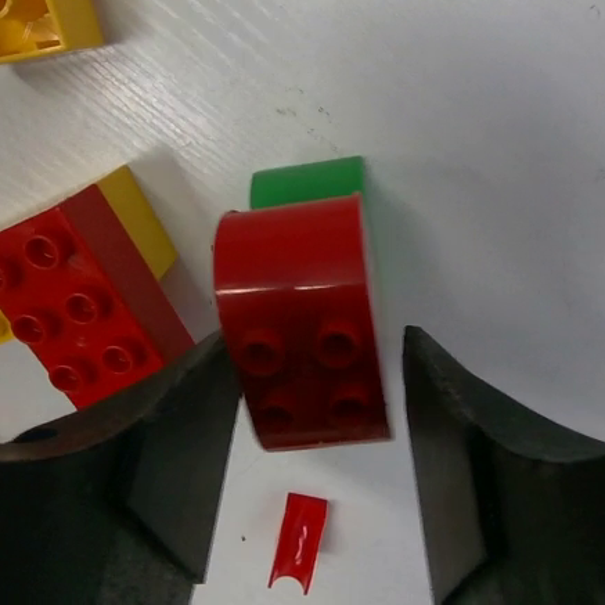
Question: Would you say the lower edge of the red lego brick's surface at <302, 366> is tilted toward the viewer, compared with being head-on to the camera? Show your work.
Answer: Normal (right, down, forward): (-0.06, 0.52, -0.85)
Result: No.

